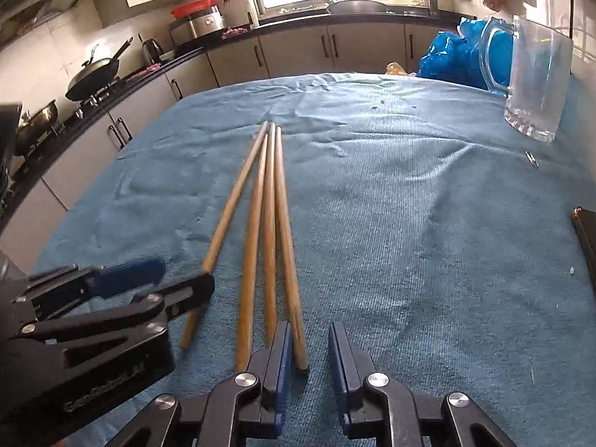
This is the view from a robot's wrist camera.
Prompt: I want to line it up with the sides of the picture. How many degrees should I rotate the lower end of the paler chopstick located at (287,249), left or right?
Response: turn it left by 7 degrees

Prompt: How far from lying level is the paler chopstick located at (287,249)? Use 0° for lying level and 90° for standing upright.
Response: 1 degree

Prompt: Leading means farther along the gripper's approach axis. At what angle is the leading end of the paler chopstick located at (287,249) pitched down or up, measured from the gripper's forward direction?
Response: up by 40 degrees

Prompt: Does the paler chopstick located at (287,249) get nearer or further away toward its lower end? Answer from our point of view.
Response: nearer

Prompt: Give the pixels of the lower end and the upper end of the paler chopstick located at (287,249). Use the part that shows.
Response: (302,371) and (275,127)

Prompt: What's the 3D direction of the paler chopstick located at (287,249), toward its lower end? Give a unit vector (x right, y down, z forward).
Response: (0.11, 0.72, -0.68)

